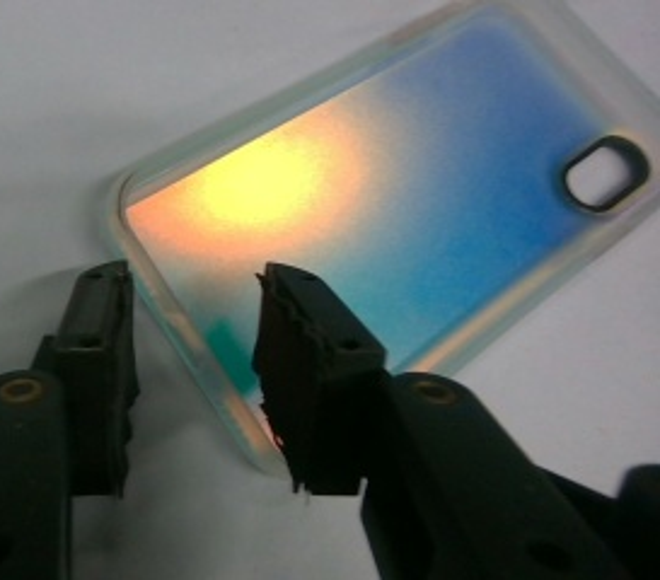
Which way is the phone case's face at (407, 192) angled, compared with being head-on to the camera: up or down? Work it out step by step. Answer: Normal (right, down, forward): (0.46, -0.27, -0.85)
Result: Up
